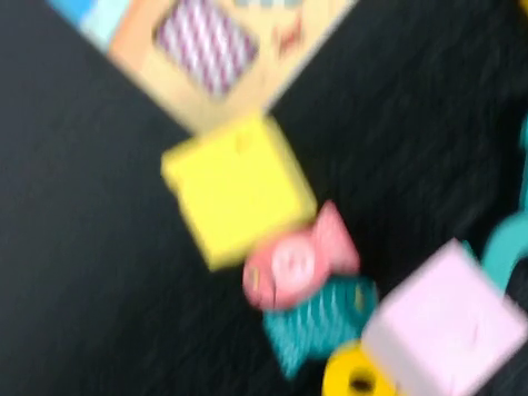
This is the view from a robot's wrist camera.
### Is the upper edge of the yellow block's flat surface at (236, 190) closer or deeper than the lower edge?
deeper

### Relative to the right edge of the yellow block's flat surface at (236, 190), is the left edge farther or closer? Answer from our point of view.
farther

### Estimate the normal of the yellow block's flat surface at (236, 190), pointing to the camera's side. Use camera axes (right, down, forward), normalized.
(-0.20, -0.15, -0.97)

